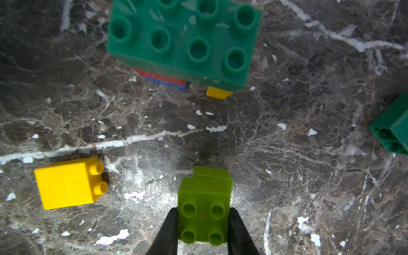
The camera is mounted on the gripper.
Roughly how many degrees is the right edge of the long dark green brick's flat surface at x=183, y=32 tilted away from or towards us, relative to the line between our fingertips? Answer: Away from us by 1°.
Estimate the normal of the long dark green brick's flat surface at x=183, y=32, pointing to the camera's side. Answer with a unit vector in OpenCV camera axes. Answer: (0.03, 0.11, -0.99)
